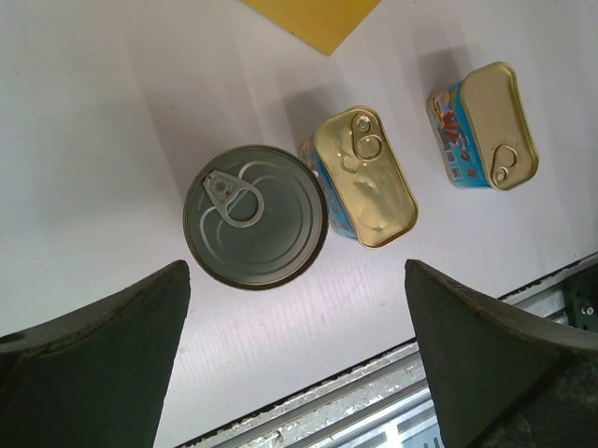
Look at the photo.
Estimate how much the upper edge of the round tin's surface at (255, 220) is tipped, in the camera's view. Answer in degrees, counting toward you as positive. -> 4
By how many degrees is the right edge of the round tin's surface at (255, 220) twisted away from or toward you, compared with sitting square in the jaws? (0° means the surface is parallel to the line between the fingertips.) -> away by 15°
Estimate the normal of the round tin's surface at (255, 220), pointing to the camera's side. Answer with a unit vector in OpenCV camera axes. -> x=0.25, y=0.08, z=-0.97
